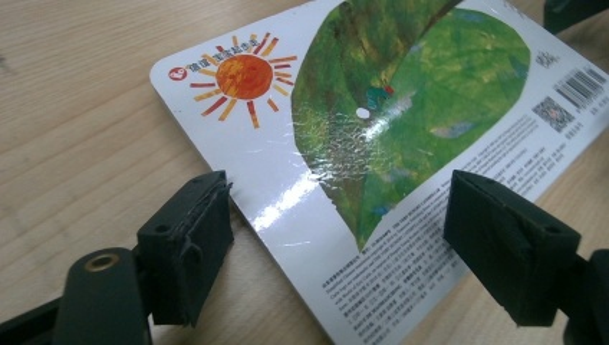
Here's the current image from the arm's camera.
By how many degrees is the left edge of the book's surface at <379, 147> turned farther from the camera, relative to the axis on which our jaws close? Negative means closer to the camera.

-8

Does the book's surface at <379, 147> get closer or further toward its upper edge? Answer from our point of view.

Further

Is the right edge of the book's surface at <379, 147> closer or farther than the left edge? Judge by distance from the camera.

Farther

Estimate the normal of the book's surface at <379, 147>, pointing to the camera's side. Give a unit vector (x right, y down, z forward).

(0.14, -0.42, -0.90)

